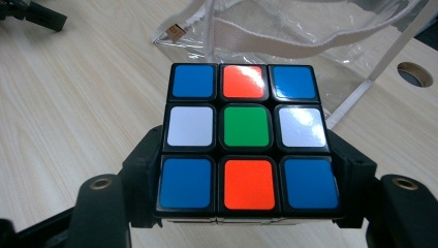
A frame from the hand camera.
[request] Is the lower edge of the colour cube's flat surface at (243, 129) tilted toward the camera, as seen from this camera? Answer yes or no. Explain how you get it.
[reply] Normal (right, down, forward): (0.00, -0.48, -0.88)
Result: Yes.
